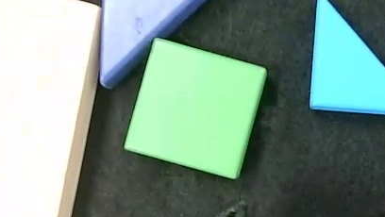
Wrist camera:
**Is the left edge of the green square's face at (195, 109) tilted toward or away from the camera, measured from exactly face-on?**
away

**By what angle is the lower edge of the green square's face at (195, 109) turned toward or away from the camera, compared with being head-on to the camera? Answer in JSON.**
{"direction": "toward", "degrees": 6}

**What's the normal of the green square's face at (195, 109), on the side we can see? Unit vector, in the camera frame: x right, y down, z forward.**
[-0.19, -0.10, -0.98]

